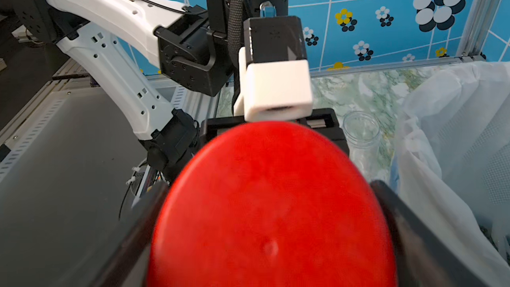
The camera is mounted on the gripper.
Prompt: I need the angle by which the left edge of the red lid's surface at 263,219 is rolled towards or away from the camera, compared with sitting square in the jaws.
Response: 1 degree towards the camera

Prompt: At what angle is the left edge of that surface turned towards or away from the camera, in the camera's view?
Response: 2 degrees towards the camera

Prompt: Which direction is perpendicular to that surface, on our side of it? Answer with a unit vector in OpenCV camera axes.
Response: (0.00, -0.23, -0.97)

